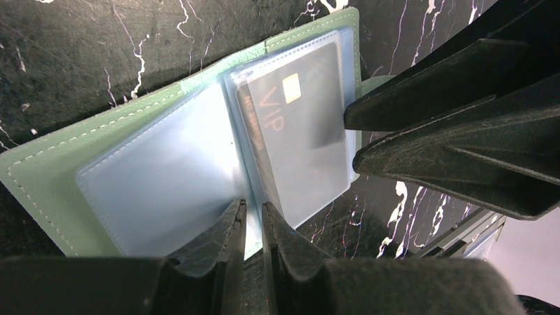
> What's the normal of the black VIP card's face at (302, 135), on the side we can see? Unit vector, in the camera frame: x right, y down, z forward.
(0.64, 0.31, -0.70)
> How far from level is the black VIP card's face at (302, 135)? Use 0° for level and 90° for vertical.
1°
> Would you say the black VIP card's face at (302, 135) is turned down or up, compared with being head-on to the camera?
down
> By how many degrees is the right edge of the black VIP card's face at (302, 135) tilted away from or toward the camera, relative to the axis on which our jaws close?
away by 36°
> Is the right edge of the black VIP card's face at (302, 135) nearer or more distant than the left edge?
more distant
